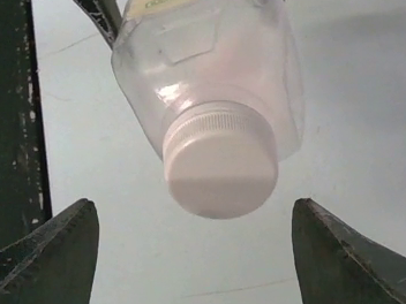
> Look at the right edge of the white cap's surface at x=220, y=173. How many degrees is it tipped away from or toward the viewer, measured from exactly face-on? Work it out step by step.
Normal (right, down, forward): [0.00, 0.49, -0.87]
Result: Away from the viewer by 2 degrees
